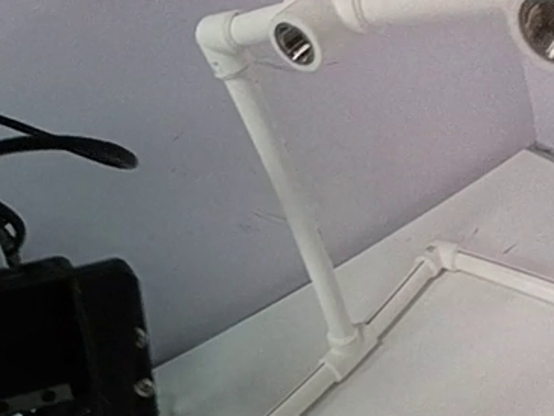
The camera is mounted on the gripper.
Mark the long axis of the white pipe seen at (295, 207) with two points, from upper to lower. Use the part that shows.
(235, 76) and (345, 342)
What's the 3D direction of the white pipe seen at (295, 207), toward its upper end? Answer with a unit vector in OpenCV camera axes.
(-0.35, -0.80, -0.49)
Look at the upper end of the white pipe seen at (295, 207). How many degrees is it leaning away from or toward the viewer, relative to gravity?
Toward by 1°.
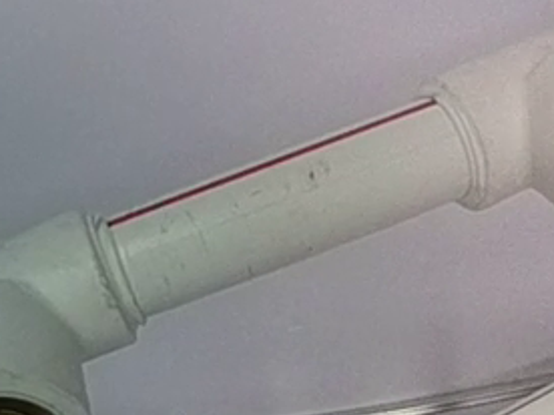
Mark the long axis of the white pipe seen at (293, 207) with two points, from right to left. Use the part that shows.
(460, 141) and (126, 272)
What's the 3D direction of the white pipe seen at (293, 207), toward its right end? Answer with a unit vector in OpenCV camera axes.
(0.92, -0.36, 0.16)
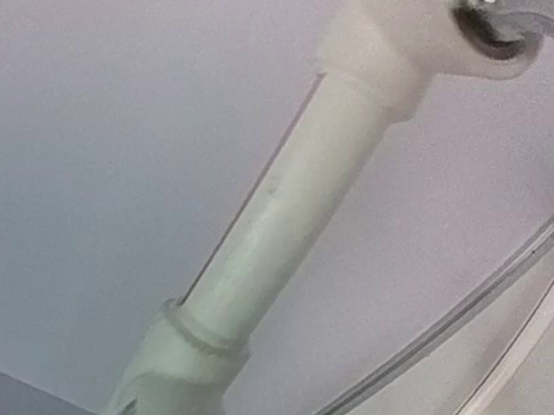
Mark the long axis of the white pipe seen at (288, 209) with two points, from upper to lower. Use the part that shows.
(364, 86) and (207, 329)
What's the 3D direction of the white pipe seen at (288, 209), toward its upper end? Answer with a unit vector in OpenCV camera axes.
(0.54, -0.82, -0.17)
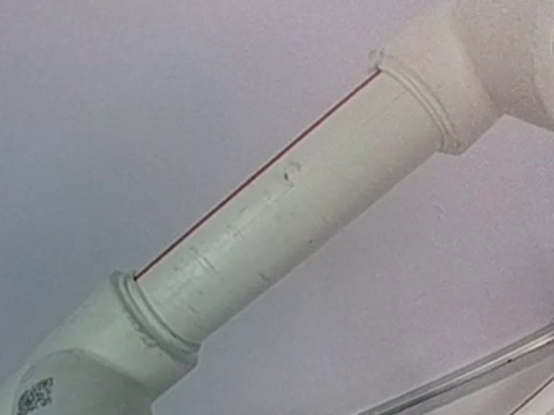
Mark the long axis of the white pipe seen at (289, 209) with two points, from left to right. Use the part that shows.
(160, 316) and (419, 101)
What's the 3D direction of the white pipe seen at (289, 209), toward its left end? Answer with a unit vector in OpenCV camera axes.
(-0.77, 0.64, 0.03)
